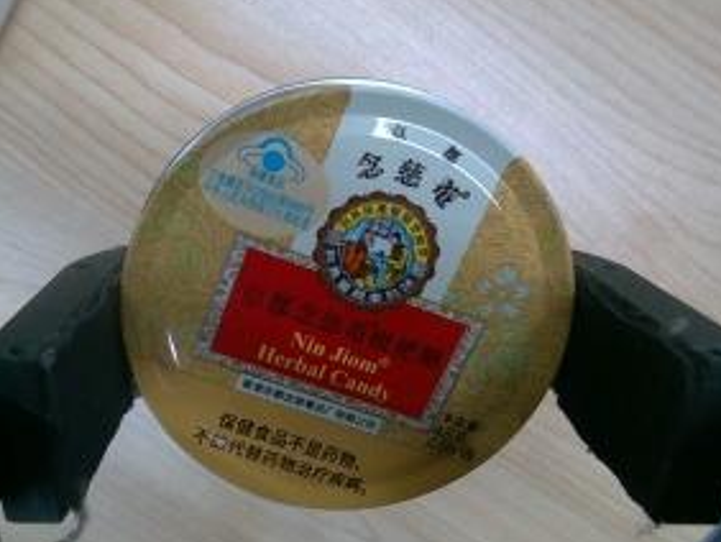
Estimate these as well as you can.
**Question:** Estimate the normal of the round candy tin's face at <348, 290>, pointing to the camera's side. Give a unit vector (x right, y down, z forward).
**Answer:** x=0.14, y=0.29, z=-0.95

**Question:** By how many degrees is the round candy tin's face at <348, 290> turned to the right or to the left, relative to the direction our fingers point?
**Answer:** right by 1 degree

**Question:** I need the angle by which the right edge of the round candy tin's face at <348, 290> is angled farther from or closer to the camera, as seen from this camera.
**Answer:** farther by 7 degrees

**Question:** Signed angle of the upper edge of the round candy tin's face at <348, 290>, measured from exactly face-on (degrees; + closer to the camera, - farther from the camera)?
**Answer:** 19

